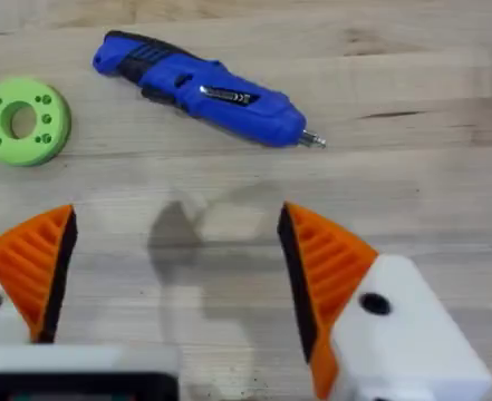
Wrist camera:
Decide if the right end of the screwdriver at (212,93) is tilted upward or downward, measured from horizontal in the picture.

Down.

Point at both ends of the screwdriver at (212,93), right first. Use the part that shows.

(326,144) and (99,42)

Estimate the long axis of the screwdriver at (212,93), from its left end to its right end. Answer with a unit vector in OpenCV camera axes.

(0.89, 0.45, 0.01)

